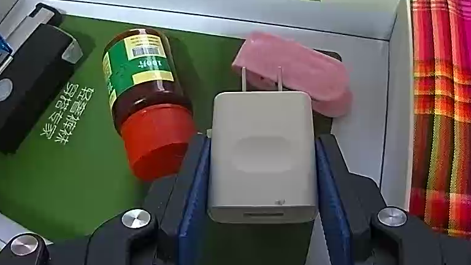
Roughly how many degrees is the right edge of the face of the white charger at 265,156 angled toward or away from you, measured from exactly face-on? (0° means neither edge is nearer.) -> Toward me by 2 degrees.
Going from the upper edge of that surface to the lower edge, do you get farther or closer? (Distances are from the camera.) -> Closer.
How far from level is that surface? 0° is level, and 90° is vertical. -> 2 degrees.
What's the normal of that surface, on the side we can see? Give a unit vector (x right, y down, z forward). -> x=-0.10, y=-0.44, z=-0.89
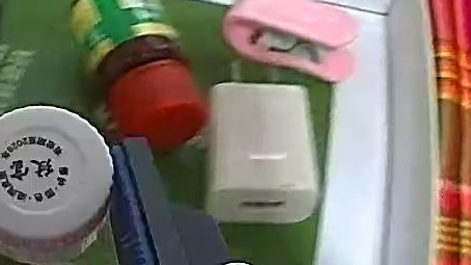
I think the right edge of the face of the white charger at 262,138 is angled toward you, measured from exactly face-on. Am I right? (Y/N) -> N
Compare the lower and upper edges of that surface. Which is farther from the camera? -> The upper edge.
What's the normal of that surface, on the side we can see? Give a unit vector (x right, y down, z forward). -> x=0.15, y=-0.55, z=-0.82
